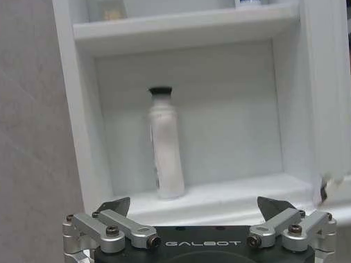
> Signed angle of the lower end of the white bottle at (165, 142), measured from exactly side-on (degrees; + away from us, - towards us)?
6
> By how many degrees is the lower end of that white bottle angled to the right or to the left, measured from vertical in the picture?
Right by 7 degrees.
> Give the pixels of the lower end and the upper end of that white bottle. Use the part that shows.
(172, 197) and (159, 87)
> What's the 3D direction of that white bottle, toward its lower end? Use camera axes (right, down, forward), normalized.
[0.11, 0.99, 0.06]
